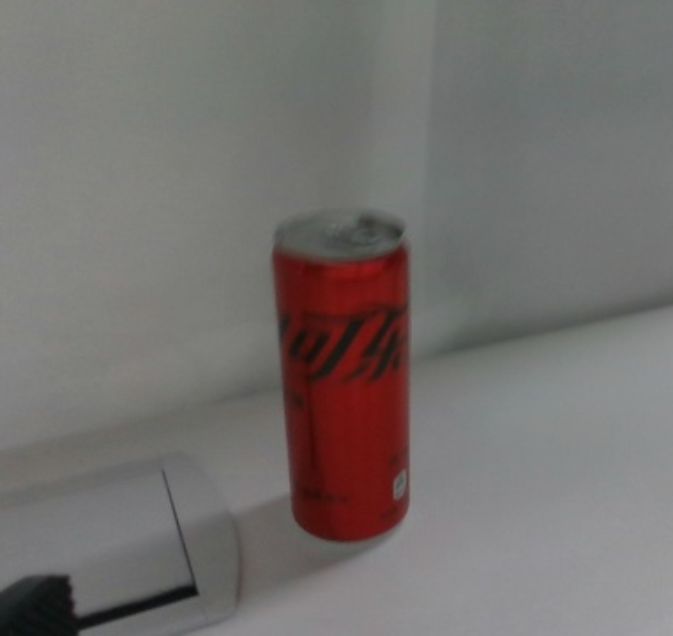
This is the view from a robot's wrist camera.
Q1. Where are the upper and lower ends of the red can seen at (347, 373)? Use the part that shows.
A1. (339, 210) and (355, 540)

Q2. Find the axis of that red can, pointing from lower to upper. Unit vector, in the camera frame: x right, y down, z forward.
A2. [-0.05, -0.88, -0.47]

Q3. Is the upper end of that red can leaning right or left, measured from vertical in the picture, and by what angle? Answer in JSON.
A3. {"direction": "left", "degrees": 3}

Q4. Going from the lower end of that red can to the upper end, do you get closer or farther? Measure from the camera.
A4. closer

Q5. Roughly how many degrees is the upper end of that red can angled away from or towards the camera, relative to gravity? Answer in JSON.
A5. {"direction": "away", "degrees": 2}

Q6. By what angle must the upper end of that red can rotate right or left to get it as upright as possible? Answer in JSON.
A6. {"turn": "left", "degrees": 2}

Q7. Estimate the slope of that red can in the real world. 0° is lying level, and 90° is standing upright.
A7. 87°

